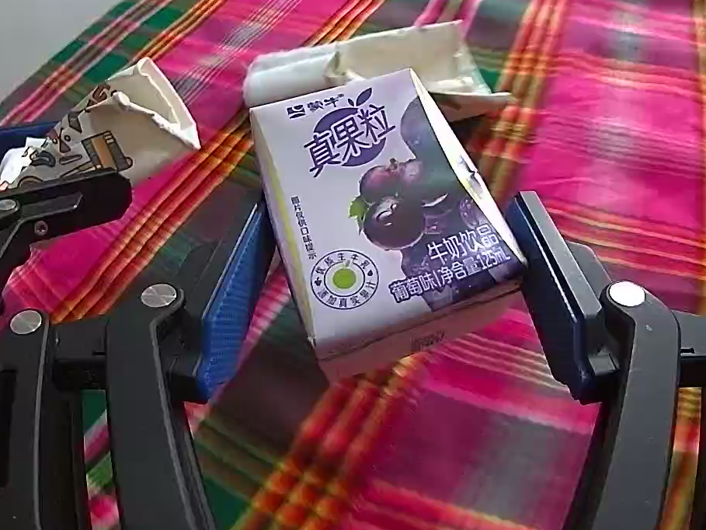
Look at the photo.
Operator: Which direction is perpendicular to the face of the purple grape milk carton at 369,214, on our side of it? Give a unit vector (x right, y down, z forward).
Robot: x=-0.10, y=-0.38, z=-0.92
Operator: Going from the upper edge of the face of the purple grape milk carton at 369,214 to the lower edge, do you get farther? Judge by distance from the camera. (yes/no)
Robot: No.
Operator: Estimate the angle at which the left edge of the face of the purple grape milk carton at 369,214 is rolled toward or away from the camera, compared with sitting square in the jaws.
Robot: Away from the camera by 3°.
